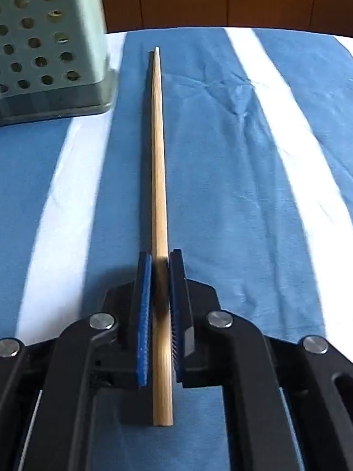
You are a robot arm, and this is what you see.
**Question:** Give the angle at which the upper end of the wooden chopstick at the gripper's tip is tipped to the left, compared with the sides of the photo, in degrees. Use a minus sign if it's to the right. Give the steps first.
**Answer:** Ends: upper (x=156, y=47); lower (x=164, y=425)
Result: 1

